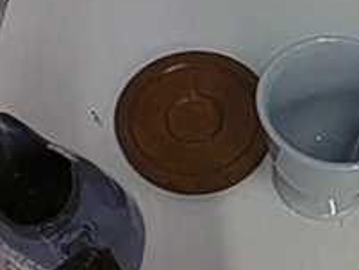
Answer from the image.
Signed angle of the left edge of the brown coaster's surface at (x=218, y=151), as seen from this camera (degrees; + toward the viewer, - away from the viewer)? -4
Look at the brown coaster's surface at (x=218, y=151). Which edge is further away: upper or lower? Upper.
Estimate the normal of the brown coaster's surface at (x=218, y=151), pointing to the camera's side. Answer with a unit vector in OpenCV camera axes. [-0.11, -0.48, -0.87]
